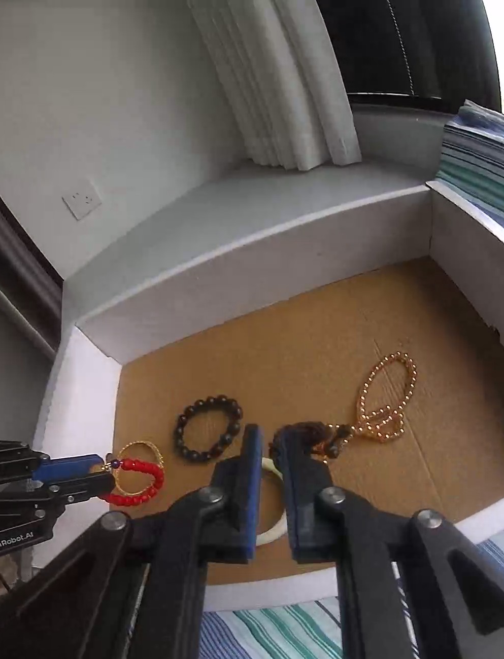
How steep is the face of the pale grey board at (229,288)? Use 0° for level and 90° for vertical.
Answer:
87°
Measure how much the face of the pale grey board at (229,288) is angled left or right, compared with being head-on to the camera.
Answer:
7° right
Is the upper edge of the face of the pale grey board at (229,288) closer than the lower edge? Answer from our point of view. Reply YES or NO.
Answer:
YES
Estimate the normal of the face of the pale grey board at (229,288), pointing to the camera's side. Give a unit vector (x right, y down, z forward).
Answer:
[0.15, 0.72, -0.67]
